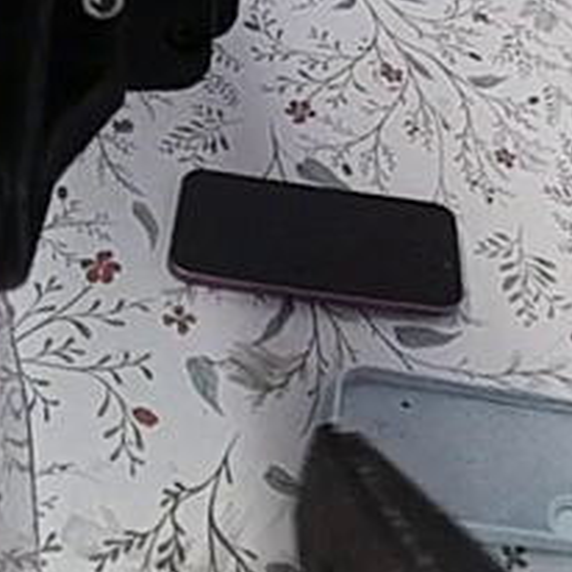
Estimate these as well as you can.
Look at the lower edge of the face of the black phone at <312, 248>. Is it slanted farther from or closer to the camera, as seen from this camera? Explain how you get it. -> Normal (right, down, forward): [0.20, -0.60, -0.78]
Result: Closer to the camera
